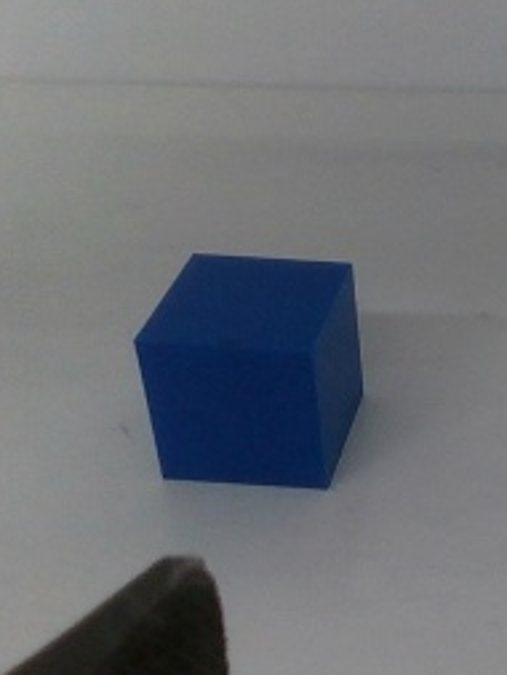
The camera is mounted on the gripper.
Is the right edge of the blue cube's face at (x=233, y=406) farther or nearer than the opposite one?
Nearer.

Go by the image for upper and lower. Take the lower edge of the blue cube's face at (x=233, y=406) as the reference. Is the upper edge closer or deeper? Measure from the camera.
Closer.

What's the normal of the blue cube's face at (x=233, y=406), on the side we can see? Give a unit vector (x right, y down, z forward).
x=-0.25, y=0.59, z=-0.77

